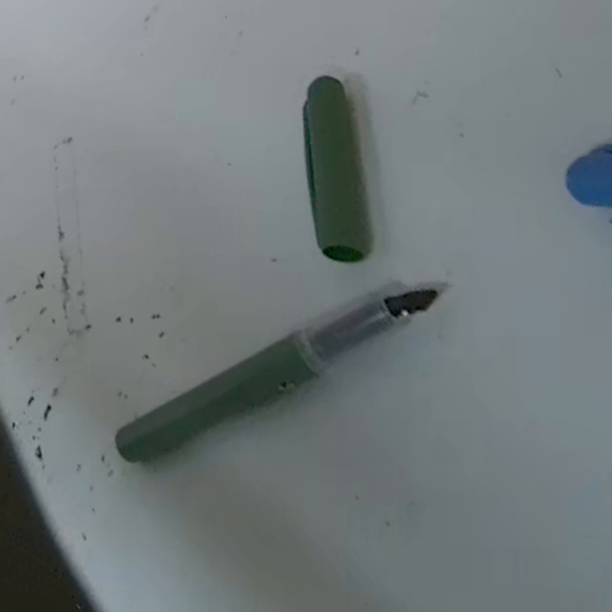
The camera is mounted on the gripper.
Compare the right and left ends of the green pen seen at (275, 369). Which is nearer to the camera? right
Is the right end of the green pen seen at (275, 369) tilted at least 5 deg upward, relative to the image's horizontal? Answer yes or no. yes
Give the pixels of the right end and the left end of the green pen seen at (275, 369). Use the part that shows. (438, 278) and (119, 455)
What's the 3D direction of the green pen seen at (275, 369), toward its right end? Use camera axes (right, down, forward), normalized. [0.79, -0.49, -0.37]
